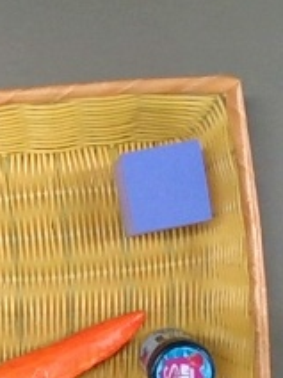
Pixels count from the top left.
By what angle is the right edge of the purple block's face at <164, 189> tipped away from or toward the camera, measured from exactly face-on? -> 7° away from the camera.
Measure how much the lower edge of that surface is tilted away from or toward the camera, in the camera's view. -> 7° toward the camera.
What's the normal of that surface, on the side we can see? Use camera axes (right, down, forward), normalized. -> [0.10, -0.13, -0.99]
